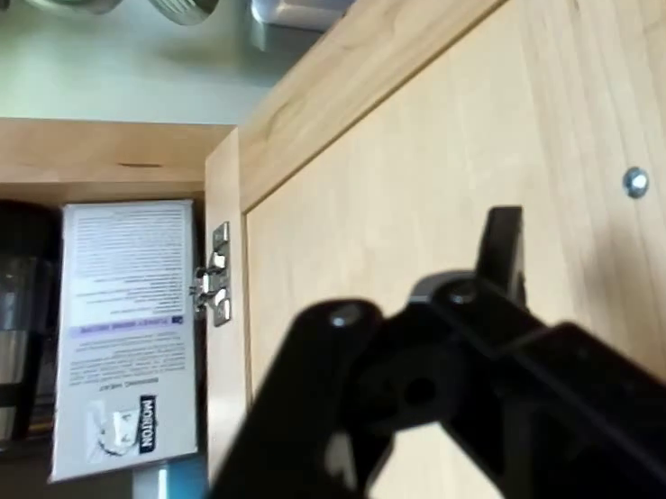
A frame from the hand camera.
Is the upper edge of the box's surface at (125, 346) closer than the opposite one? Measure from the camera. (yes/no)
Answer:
no
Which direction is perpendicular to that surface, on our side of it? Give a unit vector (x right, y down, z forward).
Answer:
x=0.15, y=-0.31, z=-0.94
